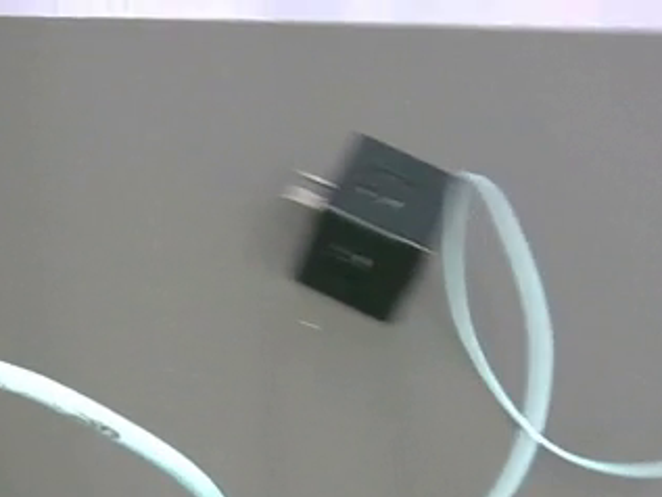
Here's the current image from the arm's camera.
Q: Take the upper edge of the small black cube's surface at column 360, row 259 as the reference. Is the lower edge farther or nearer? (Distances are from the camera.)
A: Farther
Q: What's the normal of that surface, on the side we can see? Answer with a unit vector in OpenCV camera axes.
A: (-0.35, 0.65, -0.67)
